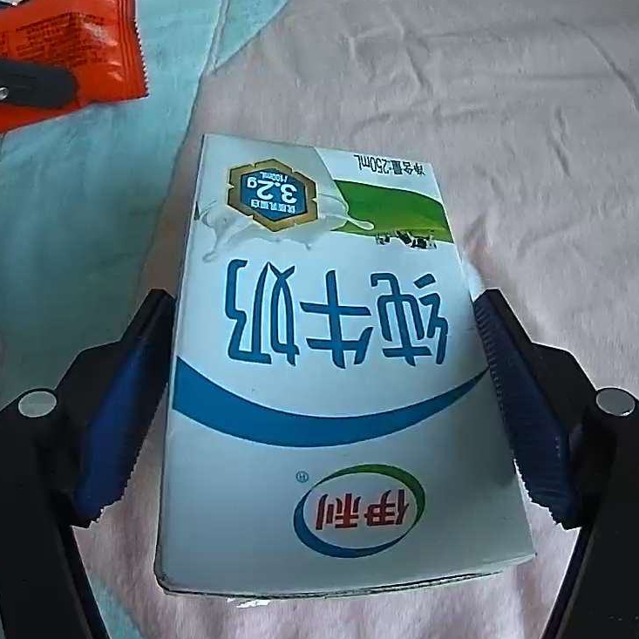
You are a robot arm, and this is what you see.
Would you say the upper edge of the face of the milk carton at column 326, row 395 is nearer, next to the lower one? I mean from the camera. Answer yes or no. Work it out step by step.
Normal (right, down, forward): [0.16, -0.48, -0.87]
Result: No
